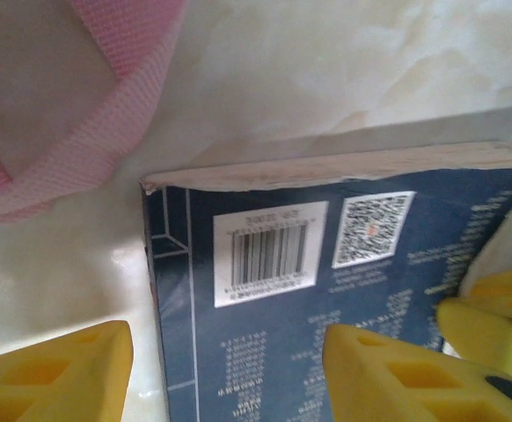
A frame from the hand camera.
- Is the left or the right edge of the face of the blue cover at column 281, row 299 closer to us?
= left
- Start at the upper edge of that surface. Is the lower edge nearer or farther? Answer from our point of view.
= farther
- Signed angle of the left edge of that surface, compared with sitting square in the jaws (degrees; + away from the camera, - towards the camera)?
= -18
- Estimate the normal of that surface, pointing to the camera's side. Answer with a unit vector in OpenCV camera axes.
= [0.38, 0.37, -0.85]
